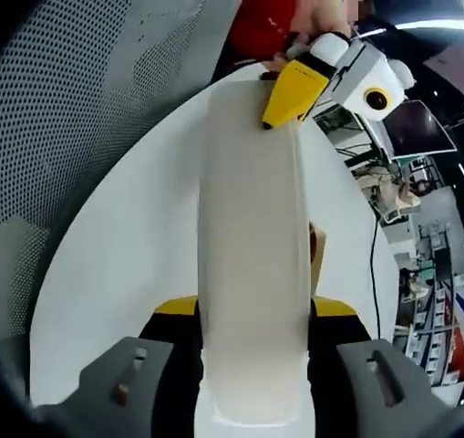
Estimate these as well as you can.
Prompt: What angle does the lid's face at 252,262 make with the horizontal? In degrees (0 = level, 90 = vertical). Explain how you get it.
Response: Normal (right, down, forward): [-0.15, -0.18, -0.97]
Up: [0.55, -0.22, -0.81]
Result: 42°

